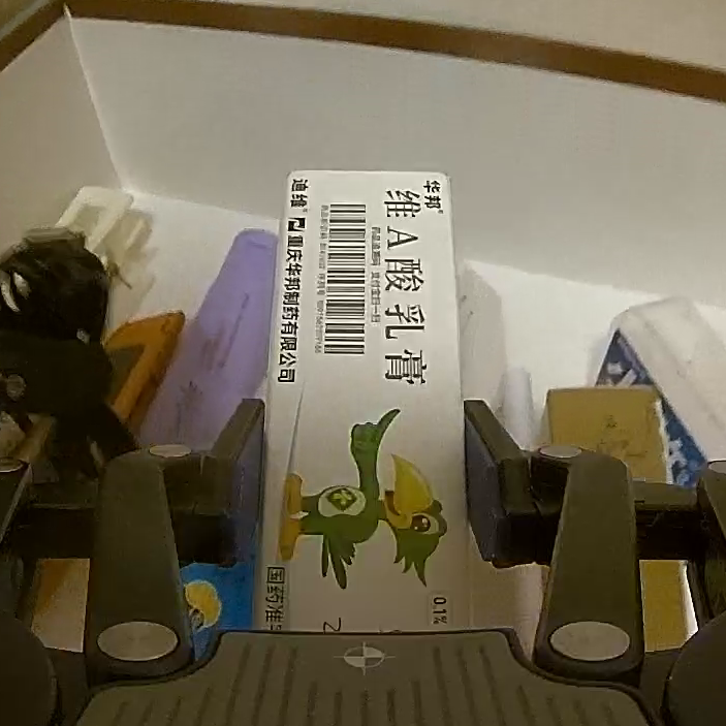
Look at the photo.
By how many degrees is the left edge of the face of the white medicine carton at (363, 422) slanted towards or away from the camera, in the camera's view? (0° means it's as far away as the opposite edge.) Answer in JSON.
{"direction": "none", "degrees": 0}
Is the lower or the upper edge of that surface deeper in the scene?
Upper
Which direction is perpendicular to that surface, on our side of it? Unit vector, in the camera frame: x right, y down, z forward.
[0.00, -0.43, -0.91]
